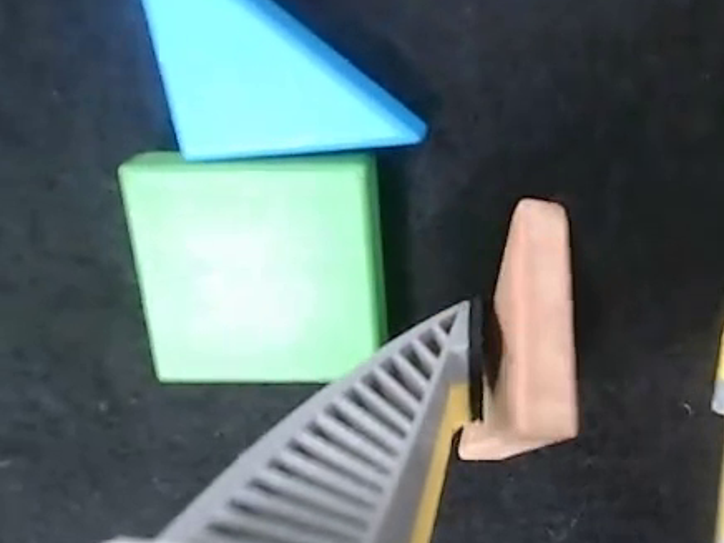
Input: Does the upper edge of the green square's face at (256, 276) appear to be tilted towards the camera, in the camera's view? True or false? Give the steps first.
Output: Normal (right, down, forward): [-0.22, 0.41, -0.89]
Result: true
